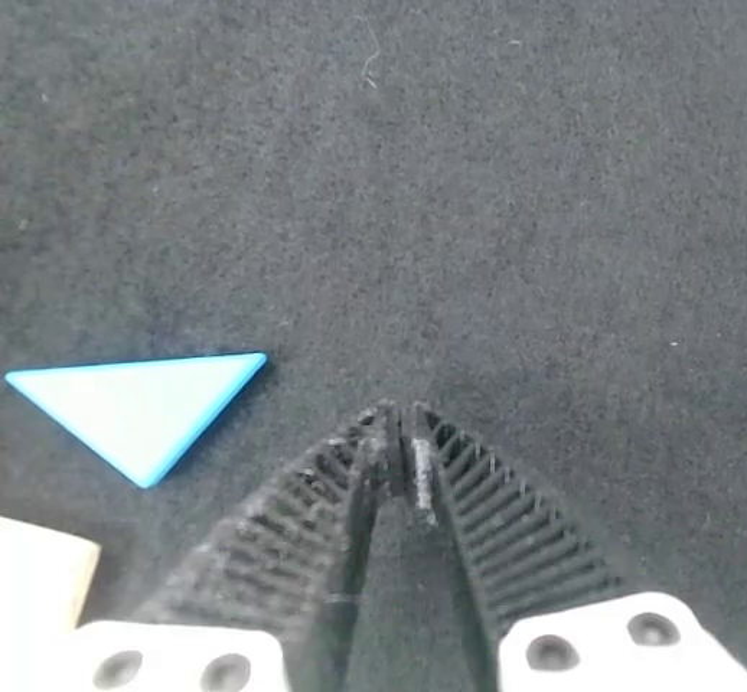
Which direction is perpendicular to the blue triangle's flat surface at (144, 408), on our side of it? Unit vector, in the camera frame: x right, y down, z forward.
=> x=0.03, y=-0.09, z=-1.00
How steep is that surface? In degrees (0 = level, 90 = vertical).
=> 1 degree
